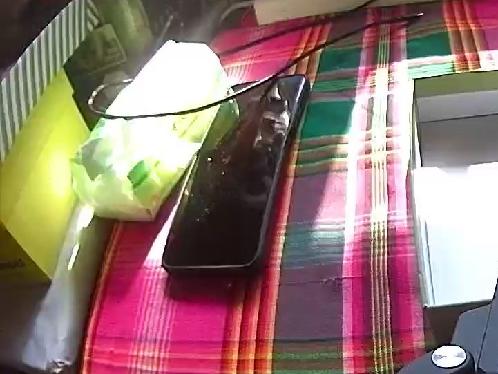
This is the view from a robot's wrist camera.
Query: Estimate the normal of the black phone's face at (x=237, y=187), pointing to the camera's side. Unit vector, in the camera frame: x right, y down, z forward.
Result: (-0.44, -0.63, -0.64)
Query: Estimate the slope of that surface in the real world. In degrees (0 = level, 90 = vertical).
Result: 2 degrees
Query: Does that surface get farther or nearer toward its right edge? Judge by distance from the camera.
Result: nearer
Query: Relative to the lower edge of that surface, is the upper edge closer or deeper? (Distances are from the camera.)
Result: deeper
